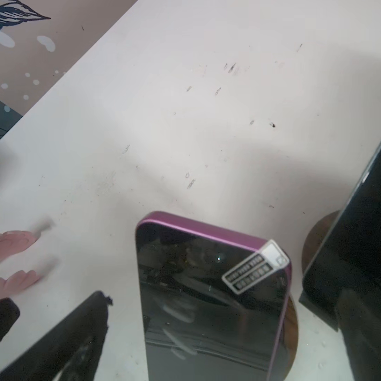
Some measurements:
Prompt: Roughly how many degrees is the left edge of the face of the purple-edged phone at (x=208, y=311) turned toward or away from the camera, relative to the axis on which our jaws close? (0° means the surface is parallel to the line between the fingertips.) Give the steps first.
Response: Normal (right, down, forward): x=-0.41, y=0.44, z=-0.80
Line between the fingertips: x=0.99, y=0.00, z=-0.14
Result: away by 17 degrees

